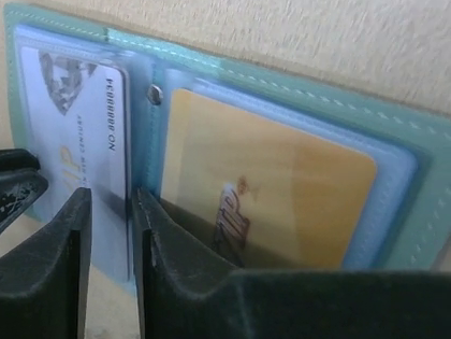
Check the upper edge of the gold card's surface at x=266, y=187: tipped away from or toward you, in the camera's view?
toward
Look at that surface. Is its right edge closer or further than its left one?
closer
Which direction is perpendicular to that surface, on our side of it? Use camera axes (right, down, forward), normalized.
(-0.53, 0.35, -0.77)
